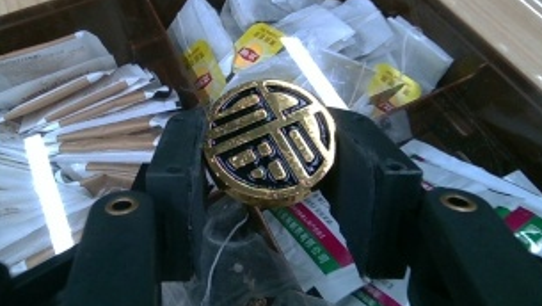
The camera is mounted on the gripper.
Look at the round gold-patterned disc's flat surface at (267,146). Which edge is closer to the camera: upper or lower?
lower
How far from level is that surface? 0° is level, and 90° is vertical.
7 degrees
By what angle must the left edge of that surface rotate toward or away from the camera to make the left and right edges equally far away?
turn it 3 degrees toward the camera
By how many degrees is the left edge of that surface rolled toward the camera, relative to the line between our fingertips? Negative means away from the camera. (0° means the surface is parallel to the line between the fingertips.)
-8
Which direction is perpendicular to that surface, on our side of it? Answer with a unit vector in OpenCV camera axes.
[-0.04, -0.46, -0.89]
